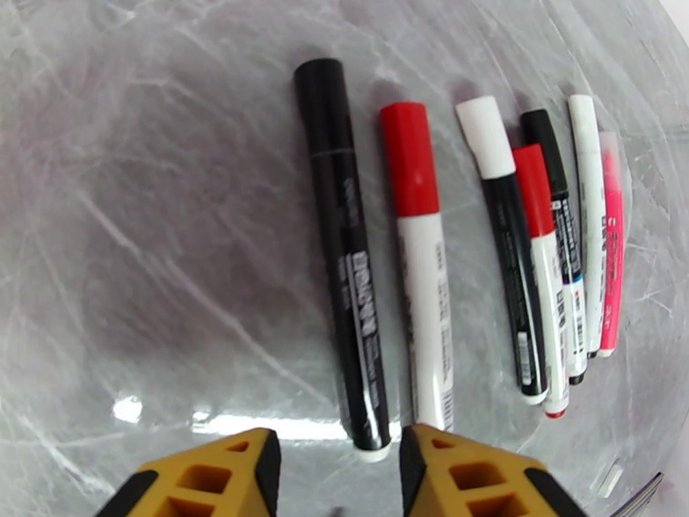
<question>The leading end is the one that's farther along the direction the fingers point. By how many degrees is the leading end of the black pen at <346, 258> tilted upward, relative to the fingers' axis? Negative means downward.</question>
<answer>73</answer>
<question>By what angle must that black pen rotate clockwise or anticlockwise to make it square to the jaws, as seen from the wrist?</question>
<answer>turn it clockwise by 8 degrees</answer>
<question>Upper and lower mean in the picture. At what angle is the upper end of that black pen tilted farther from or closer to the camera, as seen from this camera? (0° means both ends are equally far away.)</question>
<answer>closer to the camera by 14 degrees</answer>
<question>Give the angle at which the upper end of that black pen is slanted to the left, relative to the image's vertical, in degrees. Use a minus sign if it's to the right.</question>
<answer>8</answer>
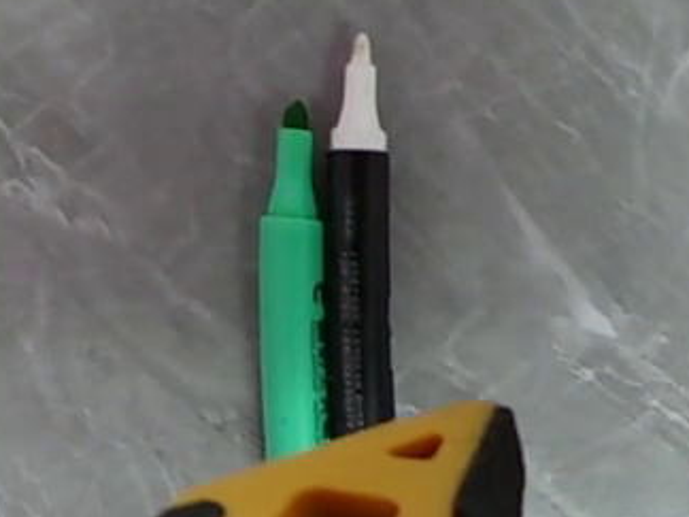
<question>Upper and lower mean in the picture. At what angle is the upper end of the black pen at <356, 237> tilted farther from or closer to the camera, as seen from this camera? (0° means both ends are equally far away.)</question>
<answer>farther from the camera by 2 degrees</answer>
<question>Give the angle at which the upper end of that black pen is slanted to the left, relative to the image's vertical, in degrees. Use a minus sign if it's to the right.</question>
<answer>0</answer>
